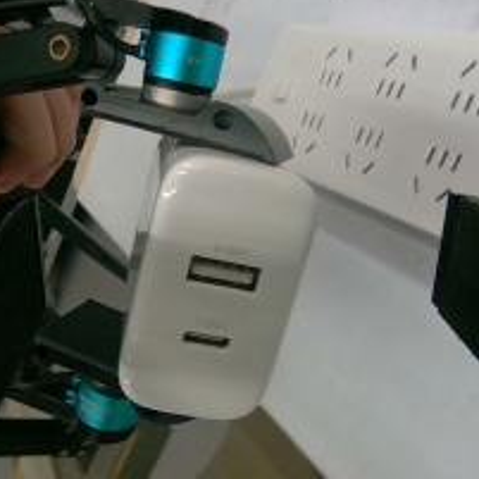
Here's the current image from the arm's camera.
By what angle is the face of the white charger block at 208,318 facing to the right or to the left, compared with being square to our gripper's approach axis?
left by 3 degrees
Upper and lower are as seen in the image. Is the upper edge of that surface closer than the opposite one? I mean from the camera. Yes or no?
yes
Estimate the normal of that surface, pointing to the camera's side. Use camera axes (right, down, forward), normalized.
x=0.06, y=0.34, z=-0.94
